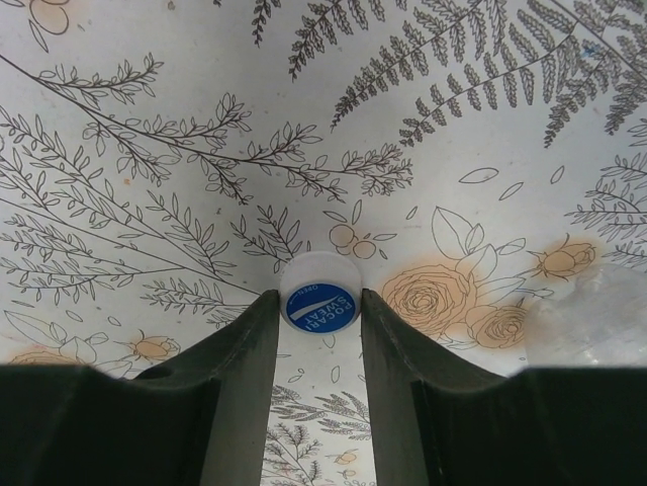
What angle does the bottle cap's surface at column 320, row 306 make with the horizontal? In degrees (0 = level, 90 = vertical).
2°

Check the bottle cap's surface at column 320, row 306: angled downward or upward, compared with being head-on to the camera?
Down

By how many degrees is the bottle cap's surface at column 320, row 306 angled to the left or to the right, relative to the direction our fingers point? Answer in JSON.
{"direction": "right", "degrees": 2}

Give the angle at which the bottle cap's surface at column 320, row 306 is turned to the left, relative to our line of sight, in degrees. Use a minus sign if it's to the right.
-2

